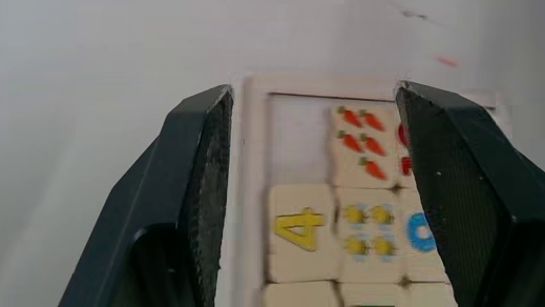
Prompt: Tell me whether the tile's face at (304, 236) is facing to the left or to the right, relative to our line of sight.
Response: Right

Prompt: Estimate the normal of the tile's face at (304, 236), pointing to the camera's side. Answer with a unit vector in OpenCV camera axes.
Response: [0.14, -0.18, -0.97]

